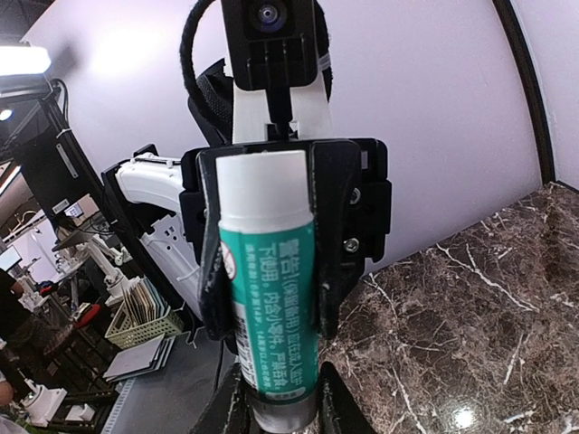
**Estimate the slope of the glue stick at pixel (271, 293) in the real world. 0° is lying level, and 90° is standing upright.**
66°

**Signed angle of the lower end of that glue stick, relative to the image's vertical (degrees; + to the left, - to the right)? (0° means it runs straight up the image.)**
-6

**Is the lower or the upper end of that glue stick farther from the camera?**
Lower

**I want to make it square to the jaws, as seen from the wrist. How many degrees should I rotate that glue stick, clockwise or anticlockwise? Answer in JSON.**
{"turn": "clockwise", "degrees": 5}

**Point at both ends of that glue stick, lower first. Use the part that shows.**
(287, 432) and (257, 153)

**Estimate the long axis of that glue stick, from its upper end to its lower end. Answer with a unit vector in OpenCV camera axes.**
x=0.08, y=0.97, z=0.21

